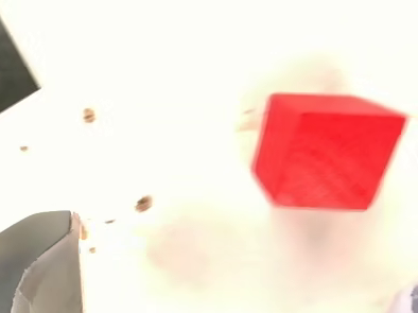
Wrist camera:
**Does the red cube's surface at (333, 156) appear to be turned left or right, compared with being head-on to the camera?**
right

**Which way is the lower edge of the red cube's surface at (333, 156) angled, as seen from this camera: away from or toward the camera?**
away

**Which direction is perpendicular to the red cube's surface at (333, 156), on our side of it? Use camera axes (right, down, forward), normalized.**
x=0.14, y=0.30, z=-0.94

